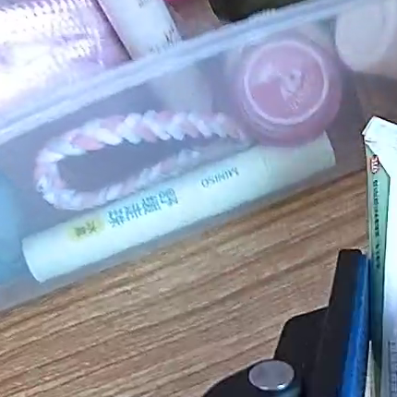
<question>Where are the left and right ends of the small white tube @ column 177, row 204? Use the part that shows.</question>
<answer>column 25, row 263 and column 331, row 145</answer>
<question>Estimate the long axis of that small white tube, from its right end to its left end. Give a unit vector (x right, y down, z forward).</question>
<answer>[-0.93, 0.36, 0.04]</answer>
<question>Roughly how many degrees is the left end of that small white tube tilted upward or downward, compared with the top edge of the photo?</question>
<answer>Down by 21 degrees</answer>
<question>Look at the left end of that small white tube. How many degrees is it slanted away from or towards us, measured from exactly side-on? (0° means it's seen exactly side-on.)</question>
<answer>Away by 5 degrees</answer>
